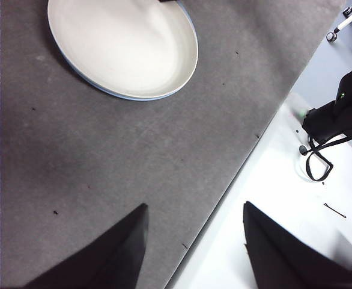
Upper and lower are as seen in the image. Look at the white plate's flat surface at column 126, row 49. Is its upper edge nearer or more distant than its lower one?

more distant

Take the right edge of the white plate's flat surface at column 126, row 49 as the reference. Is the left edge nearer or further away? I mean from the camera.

nearer

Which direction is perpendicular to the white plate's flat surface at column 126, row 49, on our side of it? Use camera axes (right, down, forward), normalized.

x=0.42, y=-0.31, z=-0.85

